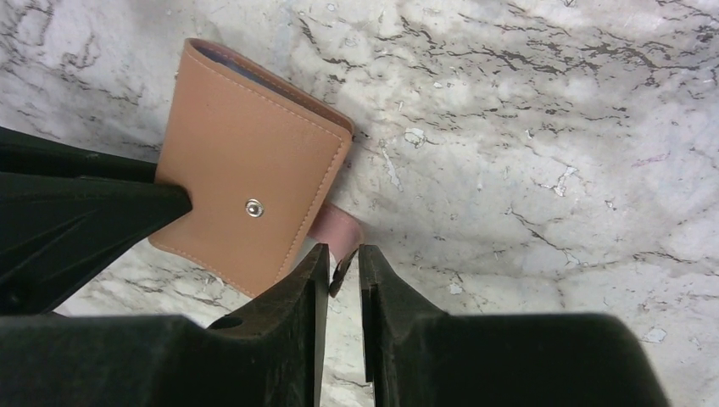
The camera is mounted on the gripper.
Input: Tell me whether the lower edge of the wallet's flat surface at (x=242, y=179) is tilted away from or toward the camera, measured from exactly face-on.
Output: Away from the camera
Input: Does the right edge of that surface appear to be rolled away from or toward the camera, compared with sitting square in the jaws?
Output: Toward the camera
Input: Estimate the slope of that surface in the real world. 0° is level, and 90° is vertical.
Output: 3 degrees
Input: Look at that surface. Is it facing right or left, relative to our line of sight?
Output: Left
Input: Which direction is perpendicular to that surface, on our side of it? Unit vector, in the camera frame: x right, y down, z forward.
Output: [-0.27, 0.44, -0.86]
